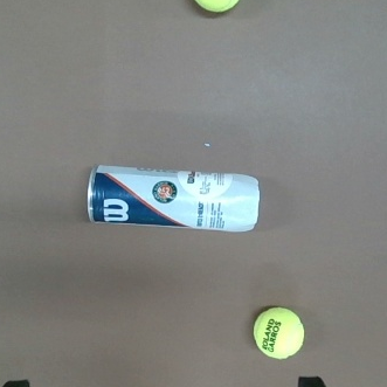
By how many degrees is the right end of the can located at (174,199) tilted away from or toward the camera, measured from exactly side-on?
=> 2° toward
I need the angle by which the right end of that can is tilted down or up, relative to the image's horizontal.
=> 4° down
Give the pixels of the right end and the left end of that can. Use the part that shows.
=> (258,205) and (87,193)
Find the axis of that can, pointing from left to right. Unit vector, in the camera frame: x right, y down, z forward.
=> [1.00, 0.07, 0.01]
